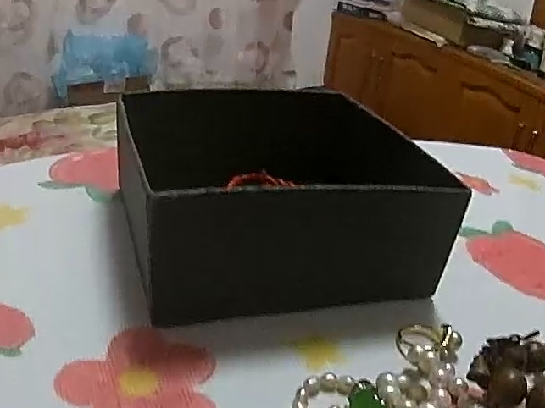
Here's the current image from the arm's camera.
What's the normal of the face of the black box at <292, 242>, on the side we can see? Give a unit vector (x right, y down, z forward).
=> (0.32, 0.48, -0.82)
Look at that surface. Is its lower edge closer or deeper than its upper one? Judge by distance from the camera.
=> deeper
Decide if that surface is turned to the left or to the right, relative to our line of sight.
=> right
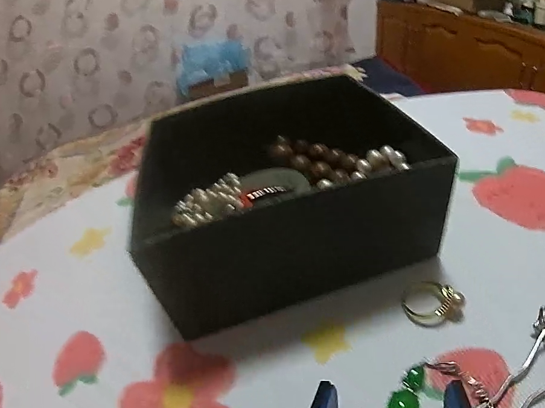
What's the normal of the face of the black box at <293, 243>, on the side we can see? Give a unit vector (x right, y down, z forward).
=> (0.23, 0.54, -0.81)
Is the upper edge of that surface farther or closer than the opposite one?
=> closer
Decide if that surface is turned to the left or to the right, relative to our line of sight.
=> right
